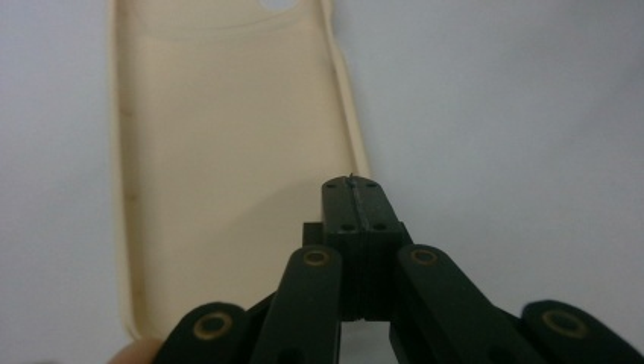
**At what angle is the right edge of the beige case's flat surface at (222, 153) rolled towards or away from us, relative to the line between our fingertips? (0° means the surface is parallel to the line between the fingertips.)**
away by 3°

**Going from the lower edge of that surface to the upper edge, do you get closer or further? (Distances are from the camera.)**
further

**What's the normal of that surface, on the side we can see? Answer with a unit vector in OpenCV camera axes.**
(0.06, -0.25, -0.97)

